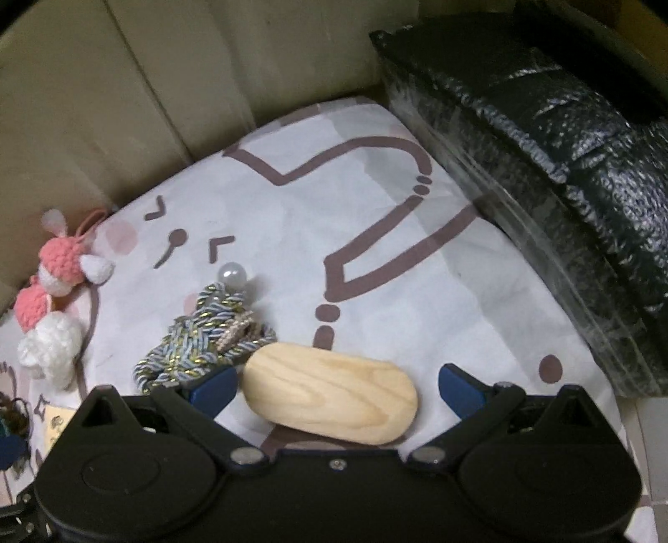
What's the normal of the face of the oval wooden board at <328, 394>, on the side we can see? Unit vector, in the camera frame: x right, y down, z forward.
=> [-0.12, -0.45, -0.88]
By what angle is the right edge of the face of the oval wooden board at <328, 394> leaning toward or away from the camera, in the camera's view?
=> Toward by 8 deg
